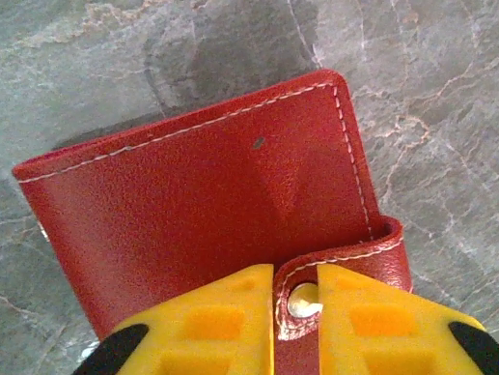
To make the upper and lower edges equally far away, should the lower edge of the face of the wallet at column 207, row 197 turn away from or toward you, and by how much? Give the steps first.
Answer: Normal (right, down, forward): (0.00, 0.33, -0.95)
Result: turn it 21° toward me
